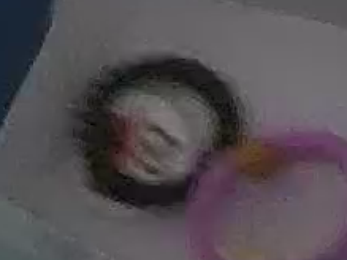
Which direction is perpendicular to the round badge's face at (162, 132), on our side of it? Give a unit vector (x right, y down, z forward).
[-0.39, -0.30, -0.87]

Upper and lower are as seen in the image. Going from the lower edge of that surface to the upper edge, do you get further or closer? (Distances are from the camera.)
Further.

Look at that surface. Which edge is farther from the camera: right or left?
Left.

